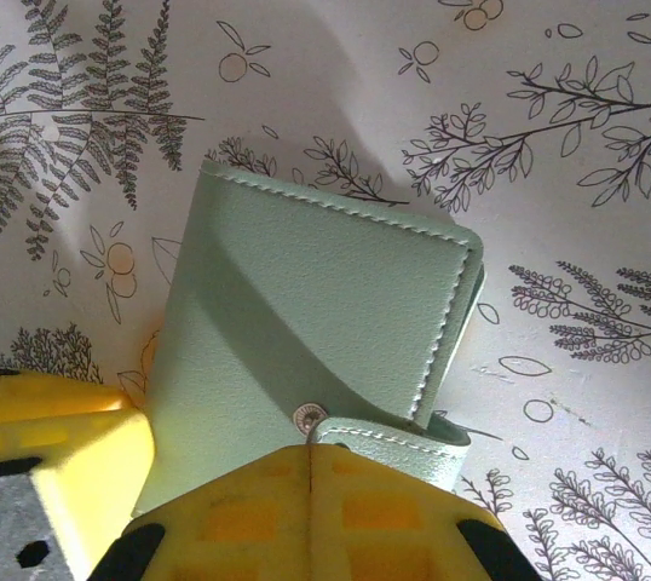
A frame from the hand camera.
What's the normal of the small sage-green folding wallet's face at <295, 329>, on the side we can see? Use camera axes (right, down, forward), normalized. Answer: (-0.28, 0.09, -0.96)
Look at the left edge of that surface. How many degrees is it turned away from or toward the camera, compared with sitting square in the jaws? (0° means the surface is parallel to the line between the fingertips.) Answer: Away by 19°
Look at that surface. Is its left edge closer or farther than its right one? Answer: Farther
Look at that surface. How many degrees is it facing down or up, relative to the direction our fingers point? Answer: Up by 20°
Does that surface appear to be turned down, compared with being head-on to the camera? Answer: Yes
